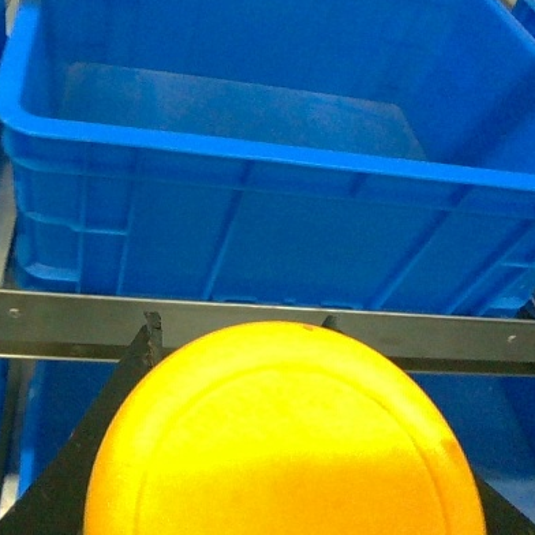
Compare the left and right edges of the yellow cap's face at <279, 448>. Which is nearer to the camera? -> Left
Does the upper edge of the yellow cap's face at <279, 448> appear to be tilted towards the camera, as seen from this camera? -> Nope
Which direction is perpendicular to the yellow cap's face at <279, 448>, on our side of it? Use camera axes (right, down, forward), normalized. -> (0.20, -0.47, -0.86)
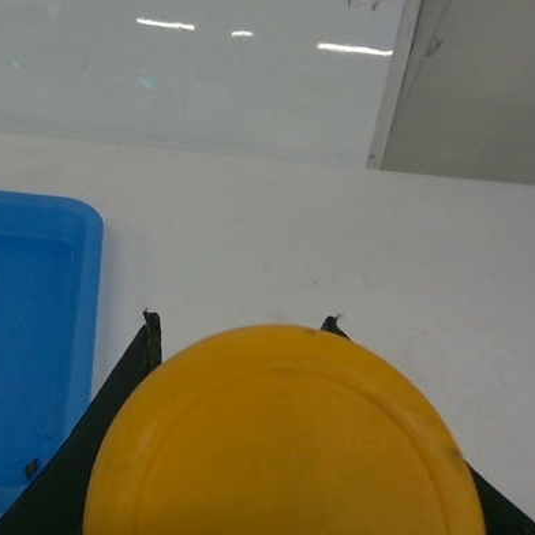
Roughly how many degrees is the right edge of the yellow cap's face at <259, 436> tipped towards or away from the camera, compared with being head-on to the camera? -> 3 degrees away
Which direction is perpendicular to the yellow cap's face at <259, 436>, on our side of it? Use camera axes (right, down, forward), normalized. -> (0.07, -0.39, -0.92)
